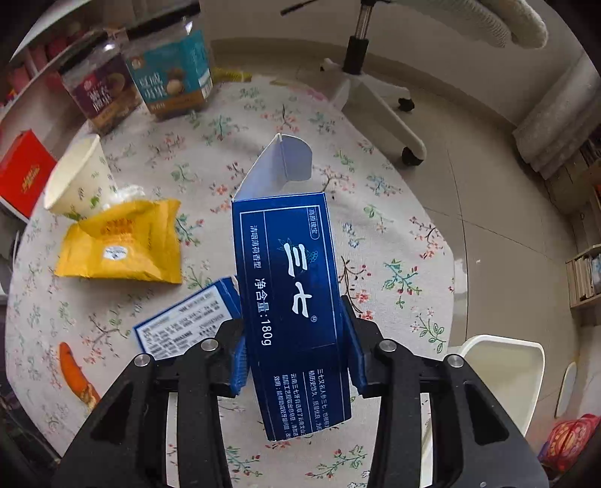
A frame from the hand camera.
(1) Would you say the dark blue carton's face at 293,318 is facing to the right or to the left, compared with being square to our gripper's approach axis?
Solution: right
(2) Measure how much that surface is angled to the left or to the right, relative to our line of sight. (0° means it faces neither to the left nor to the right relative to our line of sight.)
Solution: 7 deg right
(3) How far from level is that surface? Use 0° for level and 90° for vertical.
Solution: 13 deg
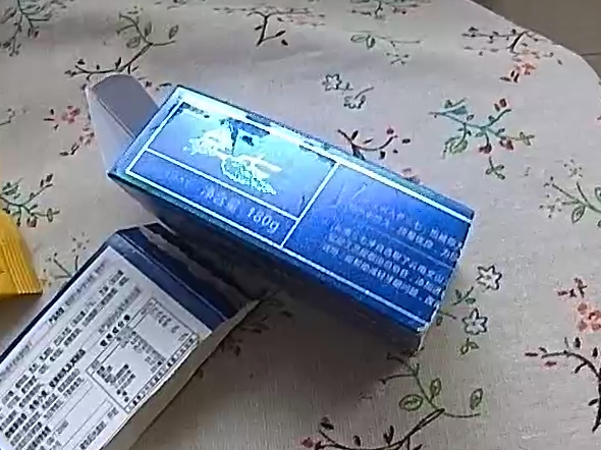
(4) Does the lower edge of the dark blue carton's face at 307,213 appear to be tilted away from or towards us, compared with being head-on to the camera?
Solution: towards
